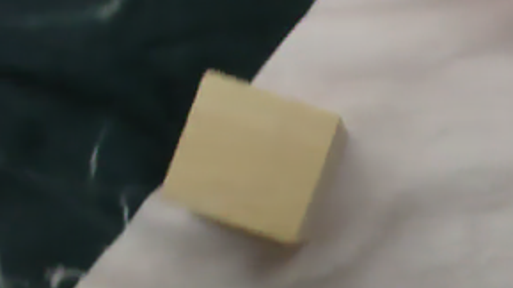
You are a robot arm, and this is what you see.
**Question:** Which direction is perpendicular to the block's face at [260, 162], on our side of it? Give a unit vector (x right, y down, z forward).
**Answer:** x=-0.16, y=-0.13, z=-0.98

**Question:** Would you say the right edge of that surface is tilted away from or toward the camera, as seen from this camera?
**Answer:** toward

